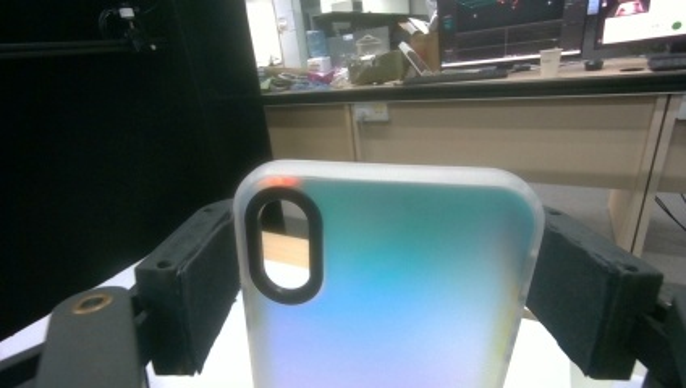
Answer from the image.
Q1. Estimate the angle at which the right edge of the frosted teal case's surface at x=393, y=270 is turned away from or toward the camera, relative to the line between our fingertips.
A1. toward by 3°

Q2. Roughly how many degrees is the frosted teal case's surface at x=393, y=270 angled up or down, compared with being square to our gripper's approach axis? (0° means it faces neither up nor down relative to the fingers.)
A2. down by 1°

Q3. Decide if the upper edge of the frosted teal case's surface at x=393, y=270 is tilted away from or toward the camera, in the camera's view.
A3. toward

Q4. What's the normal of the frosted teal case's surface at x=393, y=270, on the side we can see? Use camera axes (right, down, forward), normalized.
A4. [-0.06, 0.33, -0.94]

